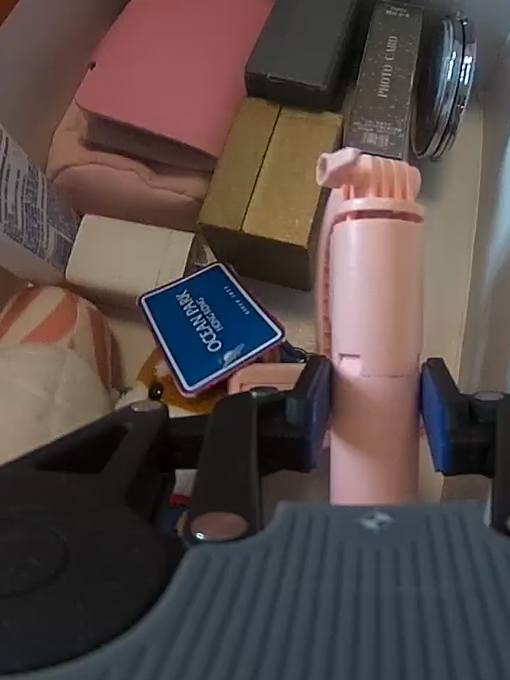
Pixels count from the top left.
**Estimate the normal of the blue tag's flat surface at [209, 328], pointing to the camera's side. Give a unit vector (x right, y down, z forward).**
[-0.19, -0.55, -0.81]

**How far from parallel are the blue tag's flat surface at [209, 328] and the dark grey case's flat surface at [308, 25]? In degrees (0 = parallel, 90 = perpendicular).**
26 degrees

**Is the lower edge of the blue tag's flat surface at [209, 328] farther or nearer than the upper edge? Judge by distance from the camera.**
nearer

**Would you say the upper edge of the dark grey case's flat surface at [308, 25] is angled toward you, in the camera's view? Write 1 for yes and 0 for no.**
0

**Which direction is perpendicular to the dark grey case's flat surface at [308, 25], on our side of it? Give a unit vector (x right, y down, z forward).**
[-0.15, -0.13, -0.98]

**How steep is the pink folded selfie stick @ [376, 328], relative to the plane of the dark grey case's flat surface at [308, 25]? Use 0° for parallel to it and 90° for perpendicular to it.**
11 degrees

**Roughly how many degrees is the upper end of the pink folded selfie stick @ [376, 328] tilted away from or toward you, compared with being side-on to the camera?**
3 degrees toward

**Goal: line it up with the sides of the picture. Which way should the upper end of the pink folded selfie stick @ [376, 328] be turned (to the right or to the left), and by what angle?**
0 degrees

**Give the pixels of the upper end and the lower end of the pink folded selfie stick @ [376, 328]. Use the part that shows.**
[377, 151] and [375, 504]

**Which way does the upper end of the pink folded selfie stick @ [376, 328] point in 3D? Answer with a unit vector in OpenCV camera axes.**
[0.01, -1.00, -0.06]

